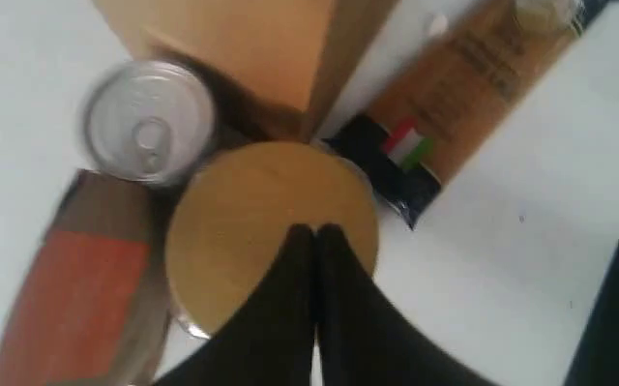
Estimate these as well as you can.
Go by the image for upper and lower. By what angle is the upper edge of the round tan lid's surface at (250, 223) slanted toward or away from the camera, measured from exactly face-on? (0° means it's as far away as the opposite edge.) away from the camera by 6°
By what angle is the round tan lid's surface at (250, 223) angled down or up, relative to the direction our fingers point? up by 38°
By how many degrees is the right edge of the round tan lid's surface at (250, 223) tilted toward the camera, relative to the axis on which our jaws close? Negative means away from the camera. -4
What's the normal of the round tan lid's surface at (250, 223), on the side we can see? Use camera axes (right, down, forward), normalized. x=0.06, y=-0.17, z=-0.98
